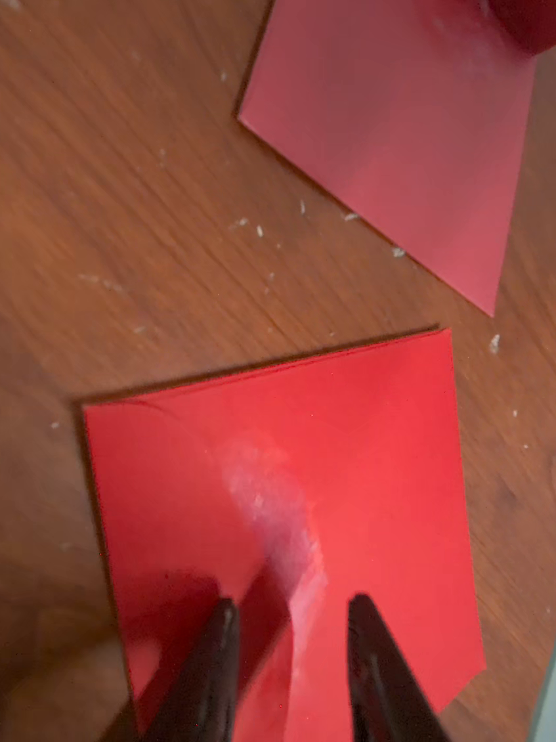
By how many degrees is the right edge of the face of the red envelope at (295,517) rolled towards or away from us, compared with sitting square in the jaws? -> away from us by 35°
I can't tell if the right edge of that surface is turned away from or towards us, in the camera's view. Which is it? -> away from us
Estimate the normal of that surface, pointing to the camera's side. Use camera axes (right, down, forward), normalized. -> [0.54, -0.01, -0.84]
